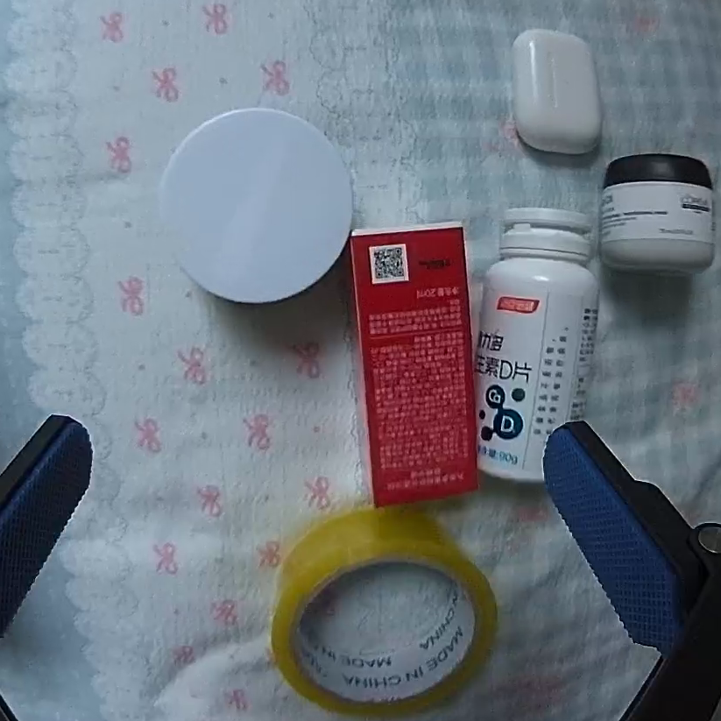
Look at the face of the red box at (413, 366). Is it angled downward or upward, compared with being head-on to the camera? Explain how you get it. Normal (right, down, forward): [0.11, 0.17, -0.98]
Result: down
